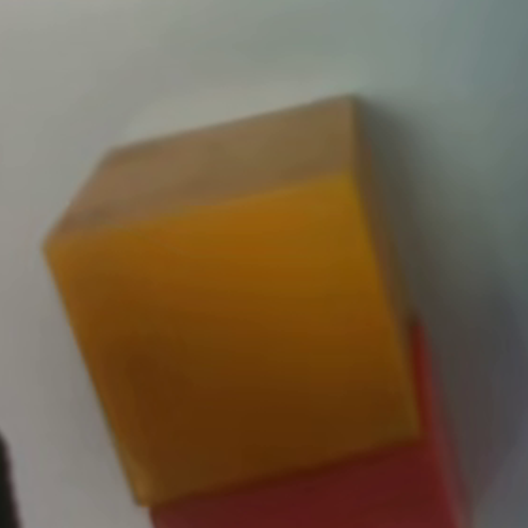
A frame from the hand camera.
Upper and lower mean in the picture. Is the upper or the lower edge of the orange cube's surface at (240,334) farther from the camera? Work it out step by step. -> Normal (right, down, forward): x=-0.03, y=0.35, z=-0.94
Result: Lower.
